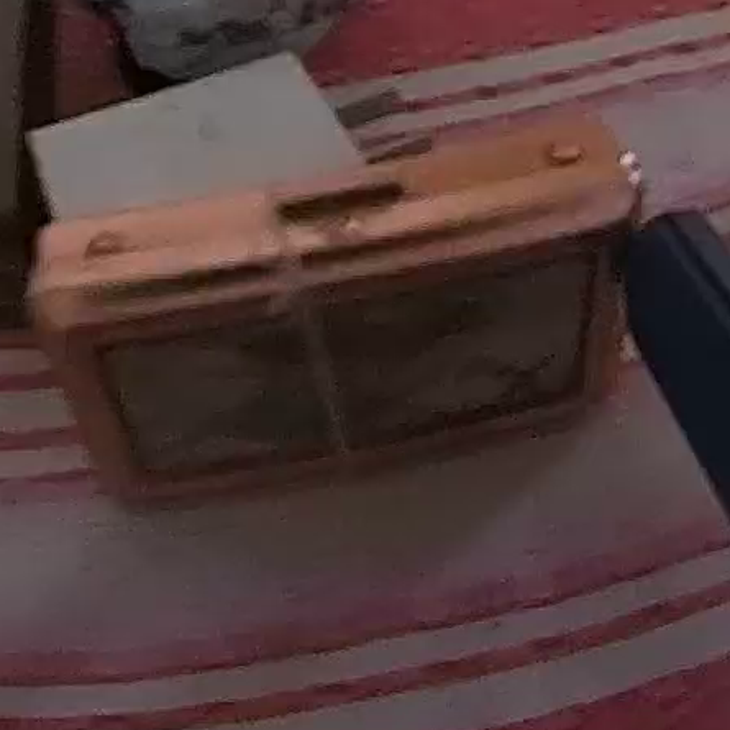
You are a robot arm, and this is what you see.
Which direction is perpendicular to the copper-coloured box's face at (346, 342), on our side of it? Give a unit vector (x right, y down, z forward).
[0.18, 0.75, -0.63]

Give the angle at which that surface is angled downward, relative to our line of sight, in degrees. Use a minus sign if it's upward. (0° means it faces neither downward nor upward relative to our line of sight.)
48

